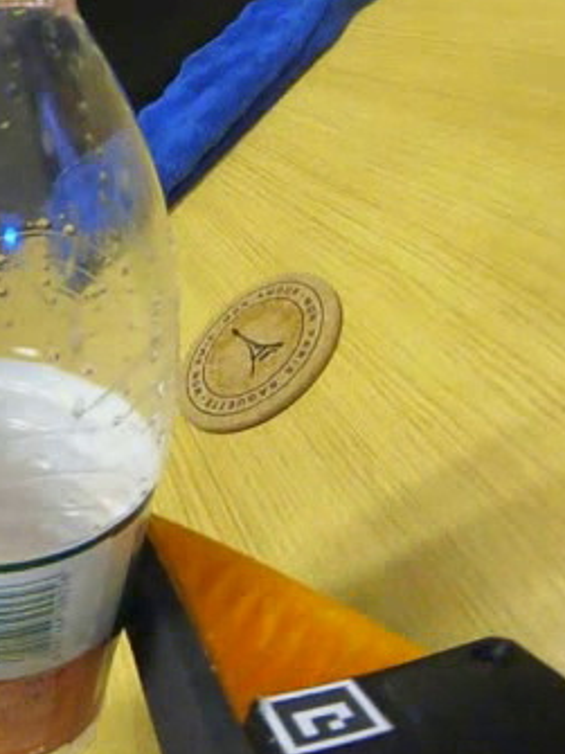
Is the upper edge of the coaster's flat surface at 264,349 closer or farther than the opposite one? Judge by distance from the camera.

Farther.

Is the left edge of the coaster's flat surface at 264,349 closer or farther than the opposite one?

Farther.

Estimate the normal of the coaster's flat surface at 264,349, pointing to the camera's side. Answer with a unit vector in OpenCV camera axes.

x=-0.57, y=-0.53, z=-0.63

